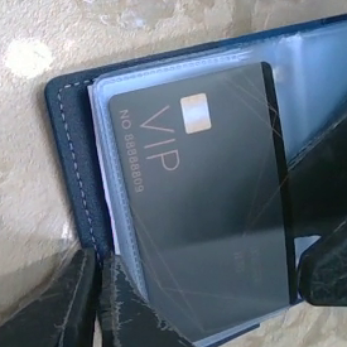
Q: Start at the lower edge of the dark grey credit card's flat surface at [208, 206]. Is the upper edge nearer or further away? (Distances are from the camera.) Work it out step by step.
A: Normal (right, down, forward): x=0.39, y=0.13, z=-0.91
Result: nearer
